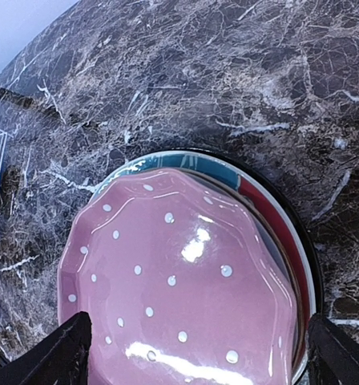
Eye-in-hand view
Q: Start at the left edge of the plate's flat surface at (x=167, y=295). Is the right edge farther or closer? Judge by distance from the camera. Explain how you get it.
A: Normal (right, down, forward): x=-0.59, y=-0.16, z=-0.79
Result: closer
